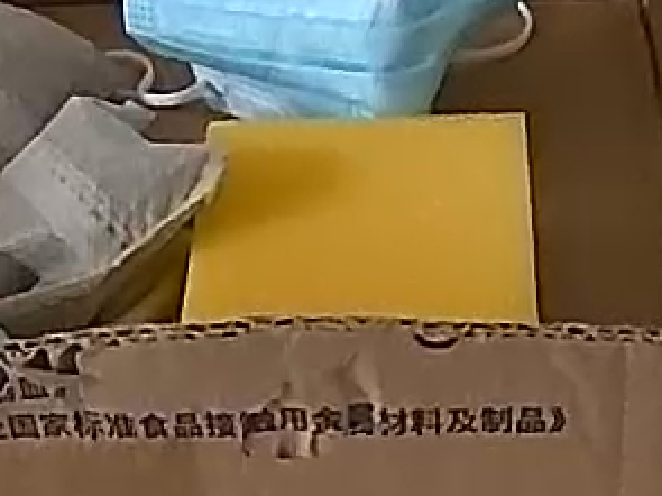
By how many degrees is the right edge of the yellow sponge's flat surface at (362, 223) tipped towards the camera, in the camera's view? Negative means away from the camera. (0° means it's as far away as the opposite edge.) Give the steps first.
Normal (right, down, forward): [-0.09, -0.71, -0.70]
Result: 6
